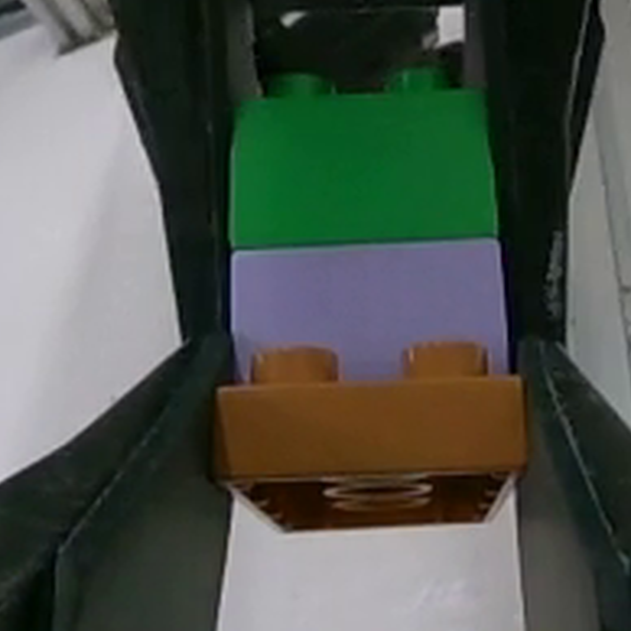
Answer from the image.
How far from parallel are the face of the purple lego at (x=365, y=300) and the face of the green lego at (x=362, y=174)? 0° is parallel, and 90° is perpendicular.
3 degrees
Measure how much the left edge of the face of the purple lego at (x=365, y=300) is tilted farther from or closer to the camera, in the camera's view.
3 degrees farther from the camera
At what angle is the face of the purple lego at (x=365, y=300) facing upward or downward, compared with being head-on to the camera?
18 degrees upward
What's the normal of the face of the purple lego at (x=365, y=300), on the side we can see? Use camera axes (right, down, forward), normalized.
(-0.09, -0.30, -0.95)
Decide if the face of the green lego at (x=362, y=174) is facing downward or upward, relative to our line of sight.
upward
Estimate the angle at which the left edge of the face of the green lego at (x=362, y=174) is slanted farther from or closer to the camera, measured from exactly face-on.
4 degrees farther from the camera
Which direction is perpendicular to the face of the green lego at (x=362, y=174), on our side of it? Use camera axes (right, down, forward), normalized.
(-0.09, -0.34, -0.94)
